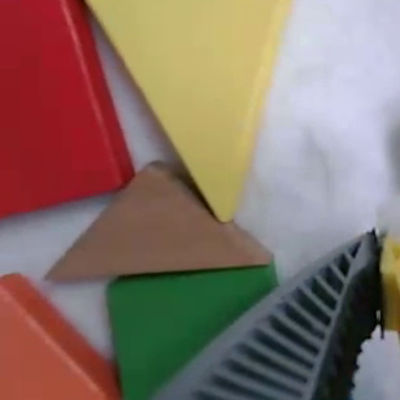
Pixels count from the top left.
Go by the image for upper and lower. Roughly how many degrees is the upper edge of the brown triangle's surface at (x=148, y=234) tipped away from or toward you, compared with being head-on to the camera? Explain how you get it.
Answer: Normal (right, down, forward): [-0.28, 0.17, -0.94]
Result: Toward by 14°.
